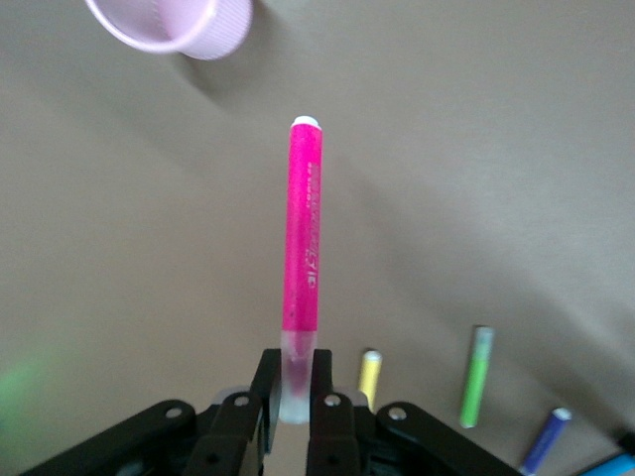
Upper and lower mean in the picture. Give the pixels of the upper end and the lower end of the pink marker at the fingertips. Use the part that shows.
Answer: (308,116) and (293,423)
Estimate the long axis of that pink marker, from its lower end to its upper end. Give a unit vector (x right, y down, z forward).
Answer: x=0.04, y=-0.99, z=0.14
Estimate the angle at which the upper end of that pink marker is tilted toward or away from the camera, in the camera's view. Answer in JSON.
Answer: {"direction": "away", "degrees": 4}
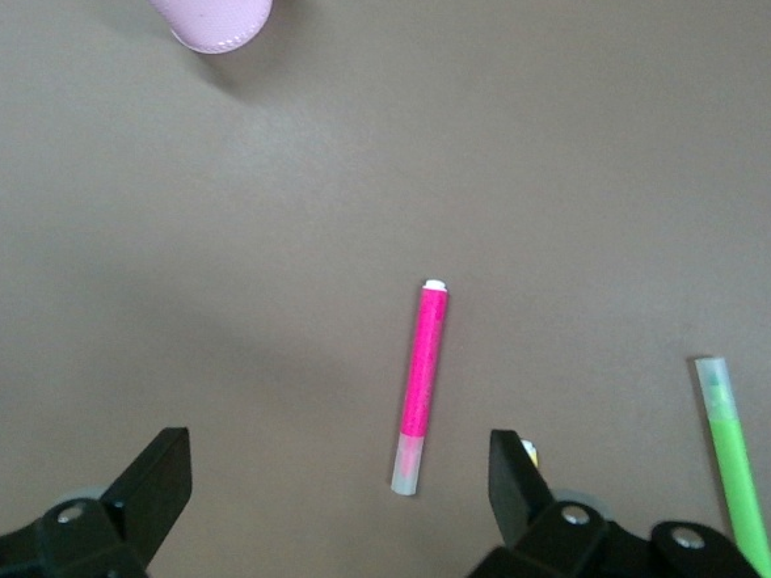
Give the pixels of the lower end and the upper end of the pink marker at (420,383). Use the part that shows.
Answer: (401,495) and (438,280)
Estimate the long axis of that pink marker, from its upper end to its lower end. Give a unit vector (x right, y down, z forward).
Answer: x=-0.17, y=0.99, z=-0.01
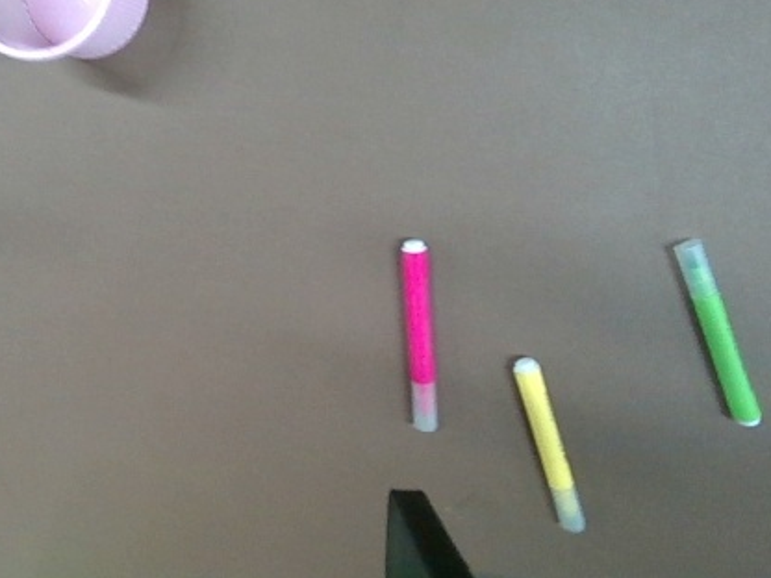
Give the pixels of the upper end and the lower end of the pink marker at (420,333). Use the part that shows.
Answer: (414,239) and (426,430)
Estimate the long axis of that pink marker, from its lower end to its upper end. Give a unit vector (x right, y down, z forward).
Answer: x=-0.06, y=-0.95, z=-0.32
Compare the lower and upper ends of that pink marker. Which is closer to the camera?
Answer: upper
